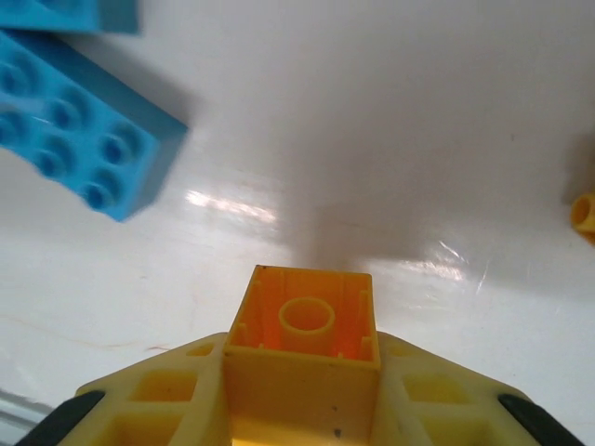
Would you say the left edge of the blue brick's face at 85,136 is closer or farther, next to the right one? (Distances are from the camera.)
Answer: farther
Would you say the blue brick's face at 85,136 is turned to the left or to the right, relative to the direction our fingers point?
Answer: left
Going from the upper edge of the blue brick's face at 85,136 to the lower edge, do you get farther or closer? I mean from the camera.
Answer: farther
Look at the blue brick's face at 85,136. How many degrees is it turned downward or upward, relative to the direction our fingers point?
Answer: 4° up
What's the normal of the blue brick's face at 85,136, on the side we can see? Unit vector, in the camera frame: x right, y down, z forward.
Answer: [-0.18, 0.38, -0.91]
